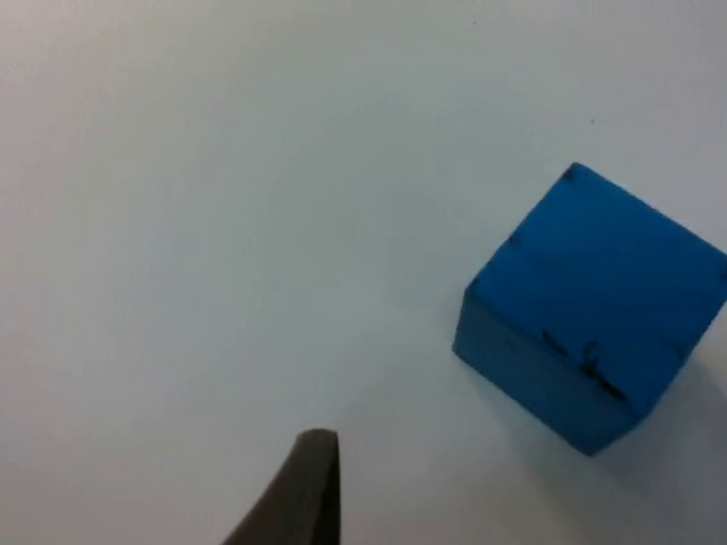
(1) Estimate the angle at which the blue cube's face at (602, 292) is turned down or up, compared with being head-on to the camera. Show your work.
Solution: Normal (right, down, forward): x=-0.02, y=-0.45, z=-0.89
Result: up by 26 deg
